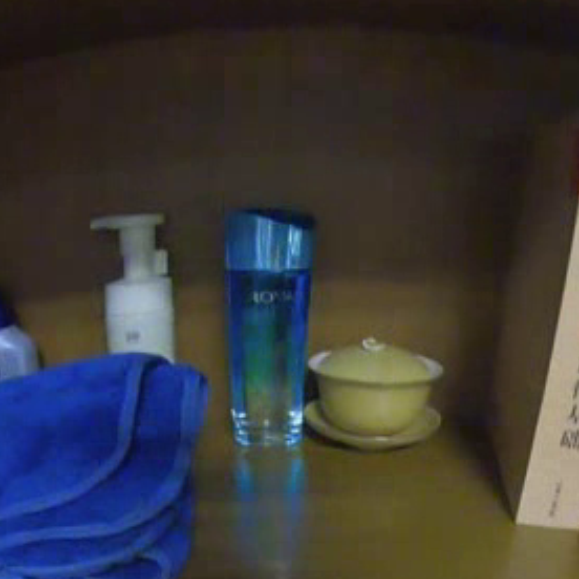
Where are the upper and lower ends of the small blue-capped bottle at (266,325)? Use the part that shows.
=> (270,208) and (266,445)
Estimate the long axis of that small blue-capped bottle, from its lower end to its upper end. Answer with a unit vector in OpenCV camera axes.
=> x=0.02, y=-0.97, z=-0.25
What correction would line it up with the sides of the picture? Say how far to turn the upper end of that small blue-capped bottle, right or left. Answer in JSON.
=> {"turn": "left", "degrees": 1}
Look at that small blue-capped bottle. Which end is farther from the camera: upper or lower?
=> the lower end
